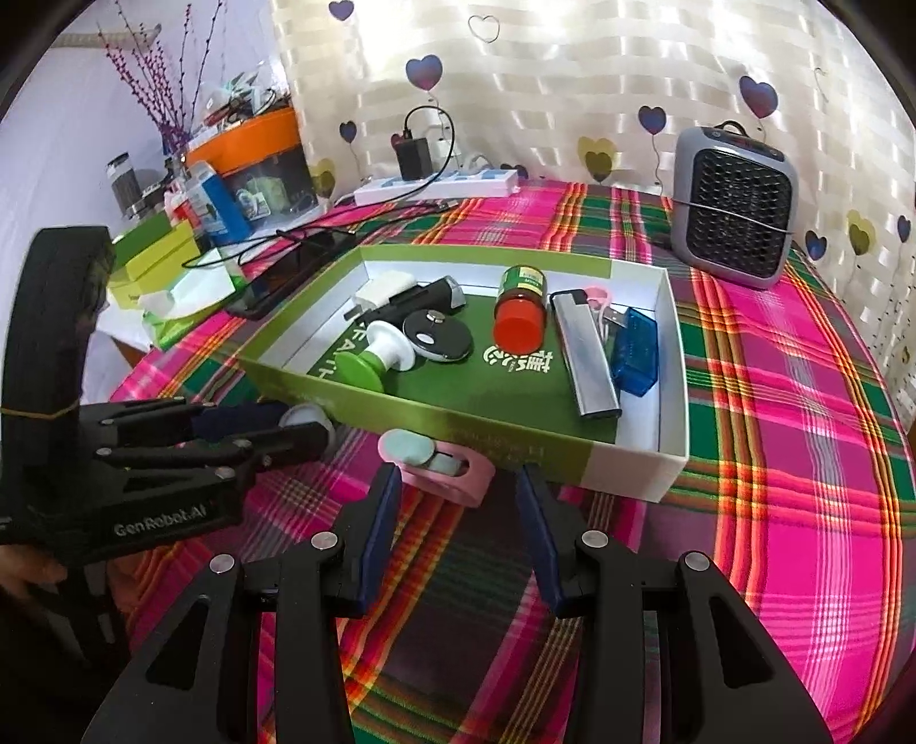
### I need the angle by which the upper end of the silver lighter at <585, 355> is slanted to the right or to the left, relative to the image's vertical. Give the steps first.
Ends: upper <565, 289>; lower <601, 421>
Result: 15° to the left

